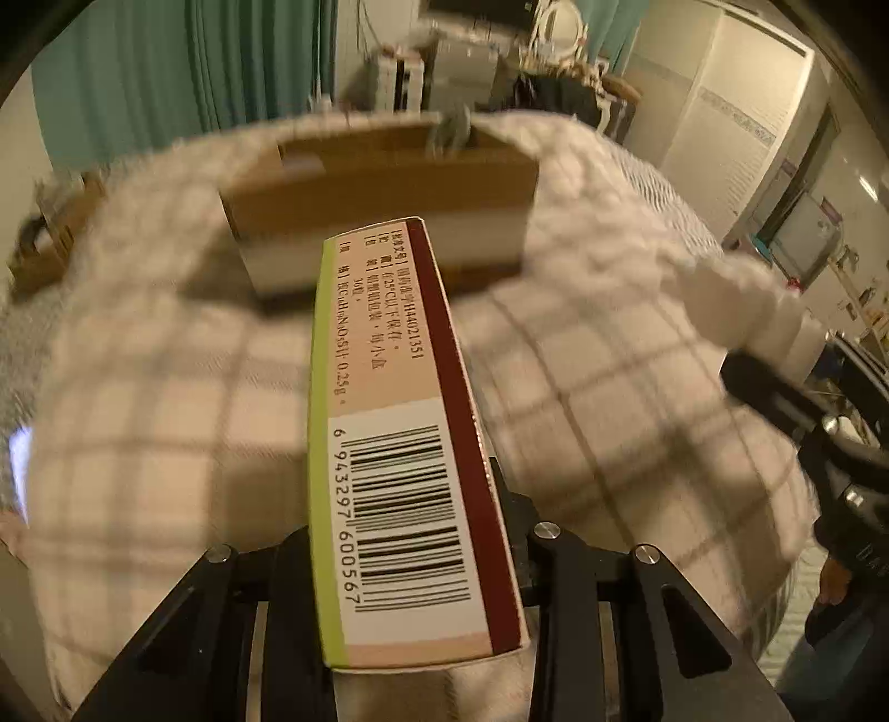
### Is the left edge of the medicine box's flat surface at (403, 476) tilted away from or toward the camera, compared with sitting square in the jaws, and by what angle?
Away by 7°

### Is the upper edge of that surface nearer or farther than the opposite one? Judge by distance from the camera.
Farther

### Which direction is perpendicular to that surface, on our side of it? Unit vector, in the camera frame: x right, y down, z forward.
x=-0.07, y=-0.57, z=-0.82

